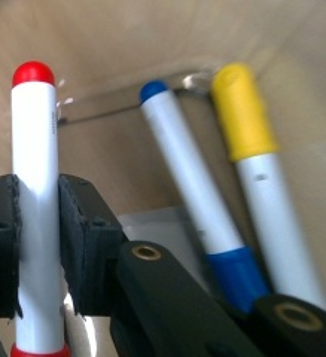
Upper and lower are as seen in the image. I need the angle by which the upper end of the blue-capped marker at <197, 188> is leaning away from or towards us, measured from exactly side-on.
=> Away by 4°
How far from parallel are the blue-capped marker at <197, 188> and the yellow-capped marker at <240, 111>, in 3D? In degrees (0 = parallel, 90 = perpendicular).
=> 9°
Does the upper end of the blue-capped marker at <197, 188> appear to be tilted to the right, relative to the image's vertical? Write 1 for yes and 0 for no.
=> 0
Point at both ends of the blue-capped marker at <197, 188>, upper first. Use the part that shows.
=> <149, 82> and <253, 310>
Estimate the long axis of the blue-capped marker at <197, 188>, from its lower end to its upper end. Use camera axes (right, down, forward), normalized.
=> x=-0.36, y=-0.92, z=0.12
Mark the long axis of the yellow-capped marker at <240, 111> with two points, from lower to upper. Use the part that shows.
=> <254, 156> and <227, 65>
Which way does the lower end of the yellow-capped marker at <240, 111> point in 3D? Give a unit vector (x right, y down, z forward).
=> x=0.21, y=0.97, z=-0.11
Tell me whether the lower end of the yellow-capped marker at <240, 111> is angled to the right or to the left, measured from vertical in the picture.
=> Right
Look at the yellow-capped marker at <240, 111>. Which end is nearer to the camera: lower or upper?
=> Lower
